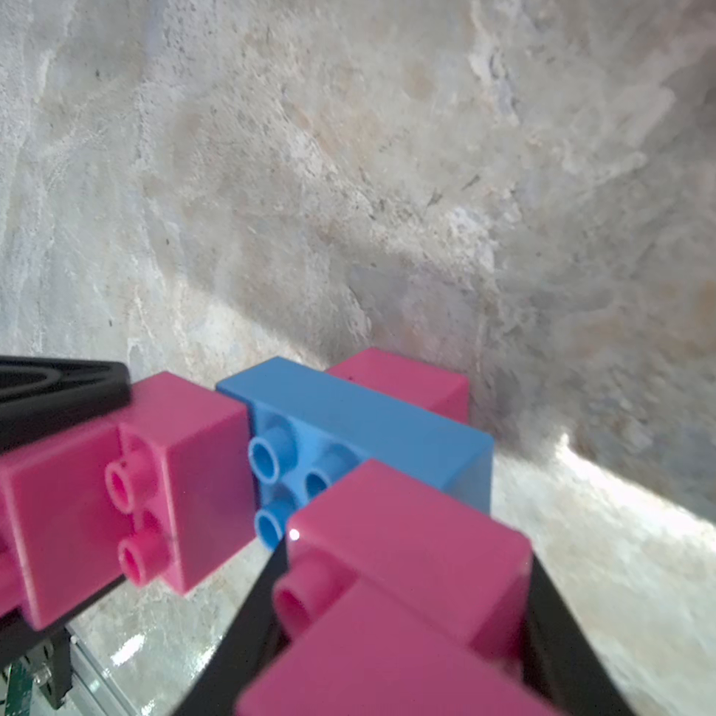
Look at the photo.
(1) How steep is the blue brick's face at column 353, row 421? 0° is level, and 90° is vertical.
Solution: 85 degrees
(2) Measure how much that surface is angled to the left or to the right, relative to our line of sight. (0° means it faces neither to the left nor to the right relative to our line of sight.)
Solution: 5 degrees left
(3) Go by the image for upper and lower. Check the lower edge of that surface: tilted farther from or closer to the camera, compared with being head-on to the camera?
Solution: closer
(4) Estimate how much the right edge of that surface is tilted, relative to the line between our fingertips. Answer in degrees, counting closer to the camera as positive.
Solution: 0
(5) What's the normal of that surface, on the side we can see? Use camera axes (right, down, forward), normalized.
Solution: (-0.04, -0.87, -0.49)
